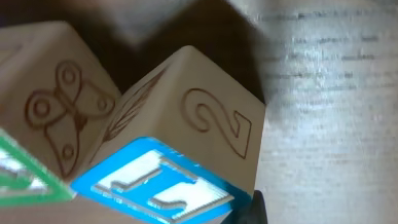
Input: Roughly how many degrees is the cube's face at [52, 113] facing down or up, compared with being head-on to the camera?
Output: 12 deg up
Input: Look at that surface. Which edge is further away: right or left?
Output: the right edge
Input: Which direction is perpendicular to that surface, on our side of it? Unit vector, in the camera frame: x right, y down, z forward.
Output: x=0.84, y=-0.17, z=-0.52
